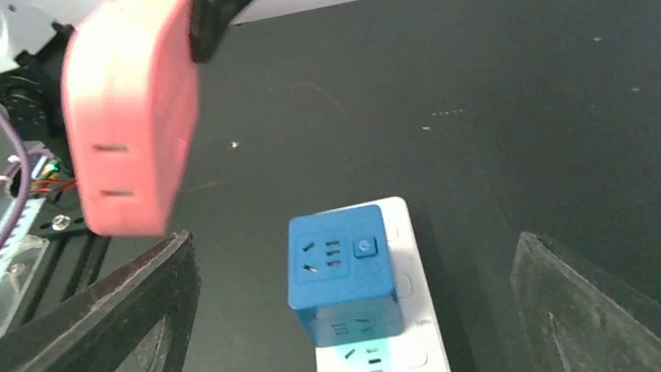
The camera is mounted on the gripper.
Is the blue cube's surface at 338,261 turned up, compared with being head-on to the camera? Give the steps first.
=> Normal (right, down, forward): (-0.20, -0.59, -0.78)
Result: yes
